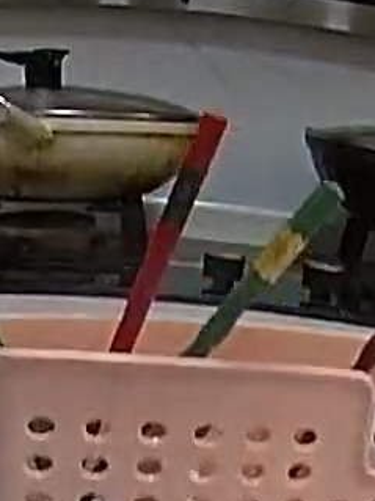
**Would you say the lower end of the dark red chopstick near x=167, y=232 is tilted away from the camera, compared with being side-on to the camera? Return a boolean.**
True

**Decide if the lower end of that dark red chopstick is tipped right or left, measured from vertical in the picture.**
Left

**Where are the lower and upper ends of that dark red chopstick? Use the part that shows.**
x=117, y=354 and x=217, y=113

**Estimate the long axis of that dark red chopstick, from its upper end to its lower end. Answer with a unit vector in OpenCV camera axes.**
x=-0.38, y=0.91, z=0.19

